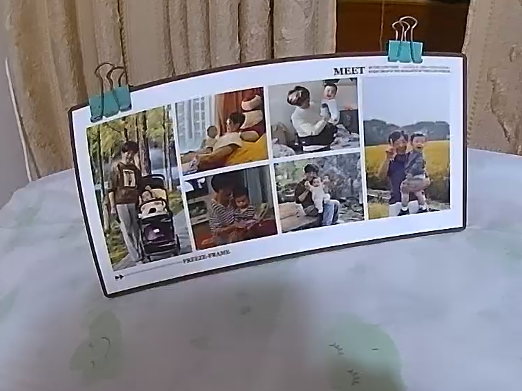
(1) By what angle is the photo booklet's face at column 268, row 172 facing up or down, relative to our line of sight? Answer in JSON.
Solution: {"direction": "down", "degrees": 7}
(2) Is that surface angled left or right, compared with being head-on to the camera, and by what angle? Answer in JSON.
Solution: {"direction": "right", "degrees": 1}
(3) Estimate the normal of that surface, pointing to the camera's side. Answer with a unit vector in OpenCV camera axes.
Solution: [0.01, 0.18, -0.98]
